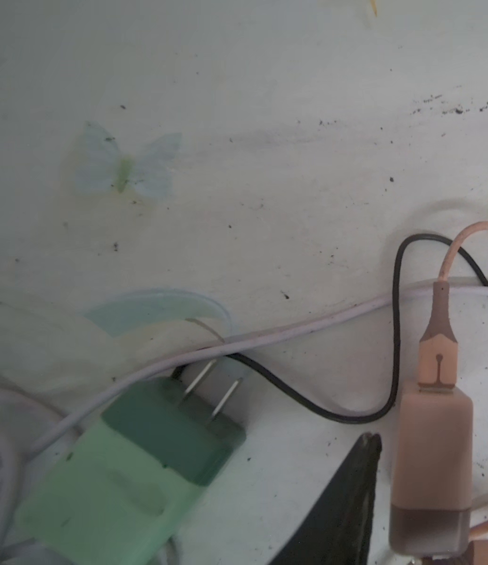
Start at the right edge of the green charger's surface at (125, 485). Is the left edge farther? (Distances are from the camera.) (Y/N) Y
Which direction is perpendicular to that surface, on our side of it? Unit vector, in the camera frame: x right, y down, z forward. (-0.31, -0.17, -0.94)
